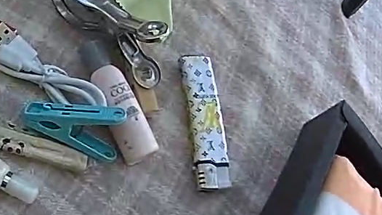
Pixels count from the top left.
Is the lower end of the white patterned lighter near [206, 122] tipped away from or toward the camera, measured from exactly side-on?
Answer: toward the camera
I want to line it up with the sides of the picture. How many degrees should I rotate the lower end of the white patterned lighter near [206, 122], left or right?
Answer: turn it 8 degrees left
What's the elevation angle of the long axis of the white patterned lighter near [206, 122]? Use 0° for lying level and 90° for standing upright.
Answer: 1 degree
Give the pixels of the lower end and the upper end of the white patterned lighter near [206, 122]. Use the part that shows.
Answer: [213, 191] and [194, 53]
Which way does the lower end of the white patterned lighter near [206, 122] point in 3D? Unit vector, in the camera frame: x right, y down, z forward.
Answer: [0.14, 0.94, -0.30]
